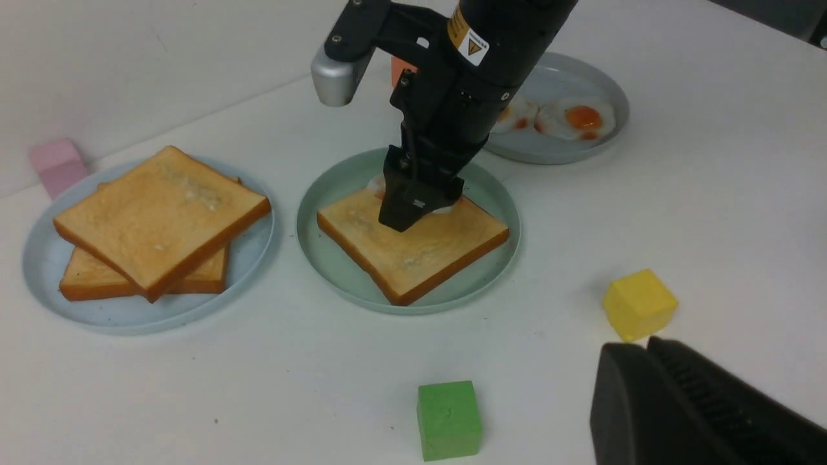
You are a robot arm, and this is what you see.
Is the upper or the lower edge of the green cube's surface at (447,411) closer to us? lower
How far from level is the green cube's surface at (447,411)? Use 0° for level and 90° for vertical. 1 degree
